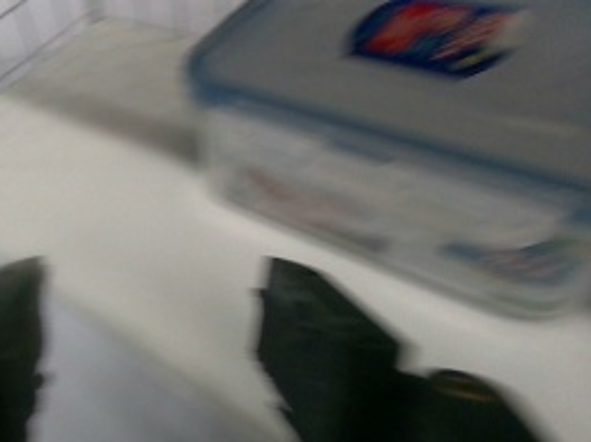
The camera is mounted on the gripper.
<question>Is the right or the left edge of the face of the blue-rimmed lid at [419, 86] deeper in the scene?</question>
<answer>The right edge.</answer>
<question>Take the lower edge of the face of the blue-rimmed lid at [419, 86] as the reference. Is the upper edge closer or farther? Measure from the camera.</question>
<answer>Farther.</answer>
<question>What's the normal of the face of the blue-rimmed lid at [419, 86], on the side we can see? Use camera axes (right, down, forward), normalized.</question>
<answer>(0.08, -0.67, -0.74)</answer>
